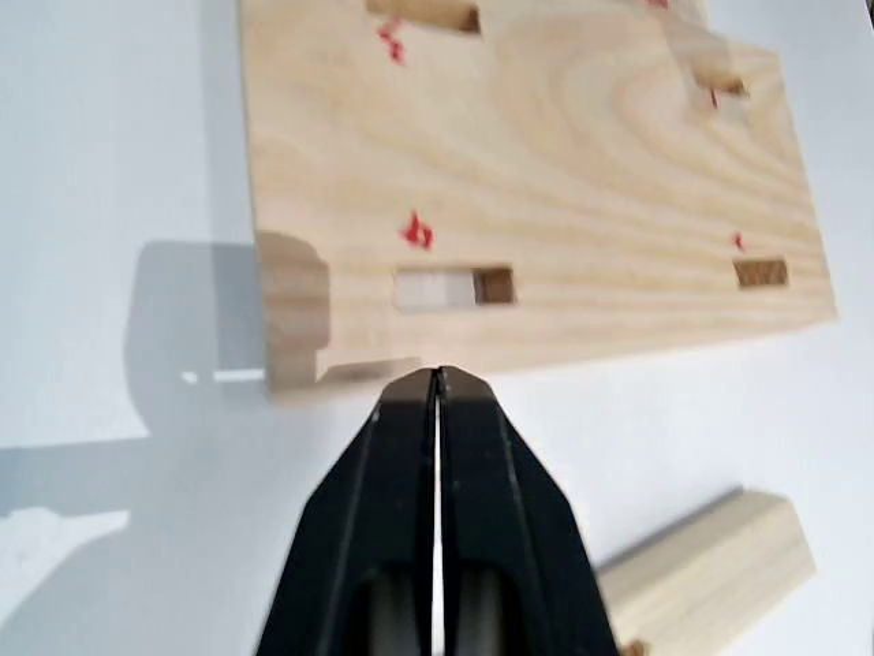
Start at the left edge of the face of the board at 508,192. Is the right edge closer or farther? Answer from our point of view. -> Farther.
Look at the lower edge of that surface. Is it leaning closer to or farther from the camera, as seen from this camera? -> Closer to the camera.
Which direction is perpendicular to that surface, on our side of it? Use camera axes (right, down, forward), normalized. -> (0.39, -0.15, -0.91)
